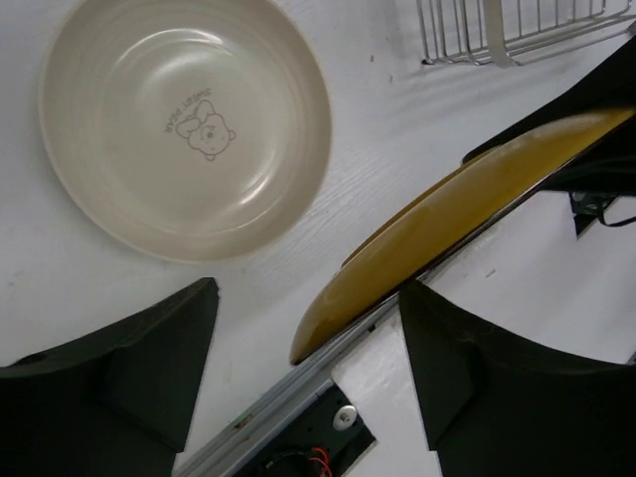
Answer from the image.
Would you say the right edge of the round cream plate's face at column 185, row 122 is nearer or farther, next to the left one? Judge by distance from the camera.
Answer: farther
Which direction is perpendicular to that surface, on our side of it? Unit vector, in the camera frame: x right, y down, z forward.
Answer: [0.45, 0.19, -0.87]
